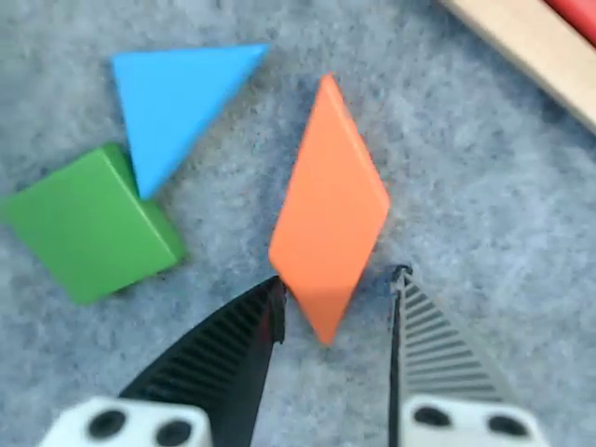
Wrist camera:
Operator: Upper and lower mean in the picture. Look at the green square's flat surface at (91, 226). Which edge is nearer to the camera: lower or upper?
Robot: upper
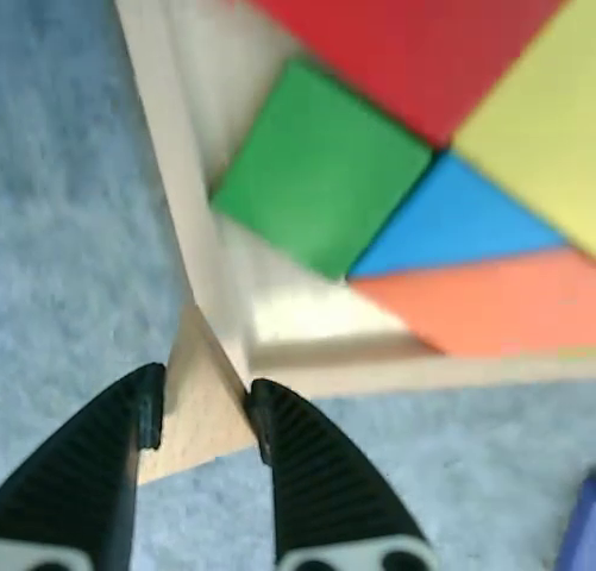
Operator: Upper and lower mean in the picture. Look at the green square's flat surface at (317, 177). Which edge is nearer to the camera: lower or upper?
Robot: upper
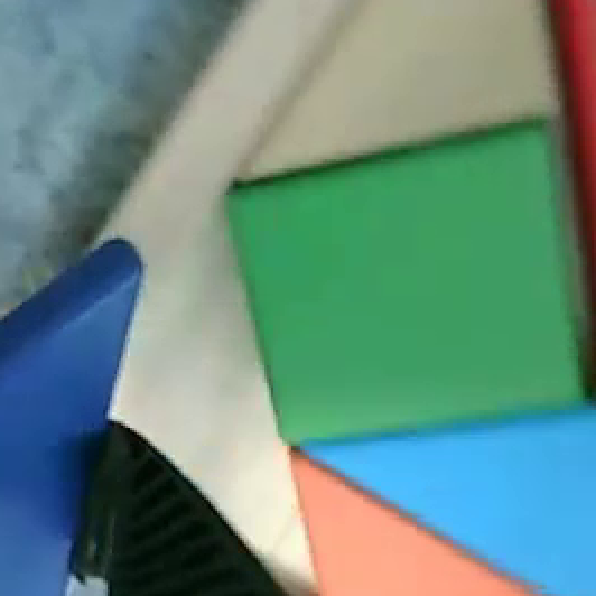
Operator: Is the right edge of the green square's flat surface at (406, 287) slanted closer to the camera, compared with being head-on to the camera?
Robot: nope
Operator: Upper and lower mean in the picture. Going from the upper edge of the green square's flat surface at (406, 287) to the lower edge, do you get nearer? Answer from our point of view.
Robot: nope
